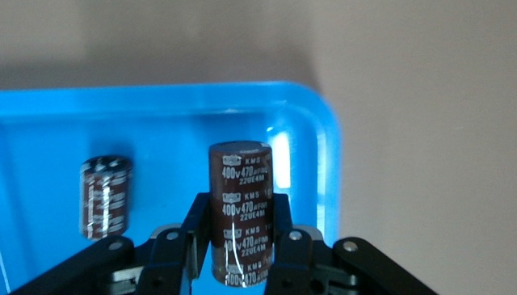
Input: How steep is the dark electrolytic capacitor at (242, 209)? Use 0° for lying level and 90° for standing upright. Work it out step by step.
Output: Ends: upper (242, 140); lower (241, 287)
Axis, lower to upper (right, down, forward): x=0.01, y=-0.98, z=-0.21
Up: x=0.02, y=0.35, z=-0.94
Result: 8 degrees.
